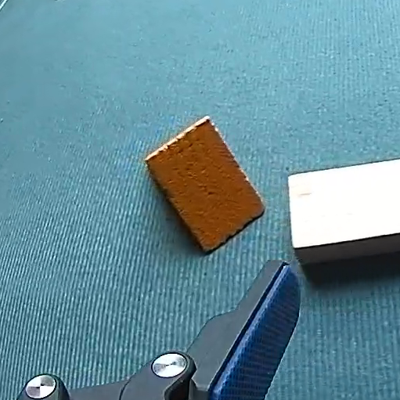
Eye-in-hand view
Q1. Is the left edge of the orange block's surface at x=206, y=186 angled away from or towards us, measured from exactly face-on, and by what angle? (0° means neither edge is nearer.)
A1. 5 degrees towards us

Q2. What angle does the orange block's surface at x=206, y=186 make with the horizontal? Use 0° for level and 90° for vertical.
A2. 45 degrees

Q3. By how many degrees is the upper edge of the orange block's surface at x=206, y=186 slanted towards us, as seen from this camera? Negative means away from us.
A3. 3

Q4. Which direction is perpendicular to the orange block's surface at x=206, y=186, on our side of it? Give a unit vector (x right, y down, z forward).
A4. [0.07, 0.07, -0.99]

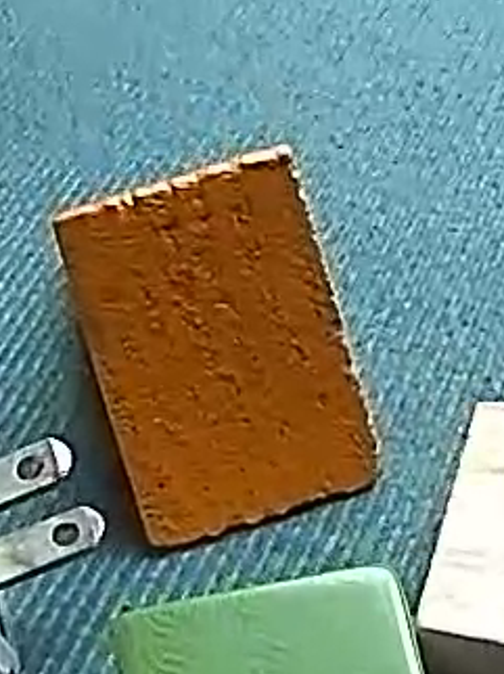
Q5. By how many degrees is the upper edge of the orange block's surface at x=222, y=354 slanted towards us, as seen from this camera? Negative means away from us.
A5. 1

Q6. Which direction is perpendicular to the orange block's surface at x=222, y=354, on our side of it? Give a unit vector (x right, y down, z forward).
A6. [0.06, 0.01, -1.00]

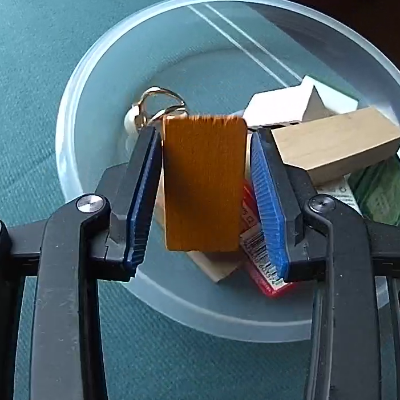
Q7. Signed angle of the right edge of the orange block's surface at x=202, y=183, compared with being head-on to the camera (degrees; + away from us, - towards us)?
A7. 1

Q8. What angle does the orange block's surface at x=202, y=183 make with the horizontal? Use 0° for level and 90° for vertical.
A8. 50 degrees

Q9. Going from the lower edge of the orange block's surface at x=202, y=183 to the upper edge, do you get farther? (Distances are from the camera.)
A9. No

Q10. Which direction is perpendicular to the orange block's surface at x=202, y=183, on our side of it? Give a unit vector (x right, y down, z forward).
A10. [0.01, 0.48, -0.88]

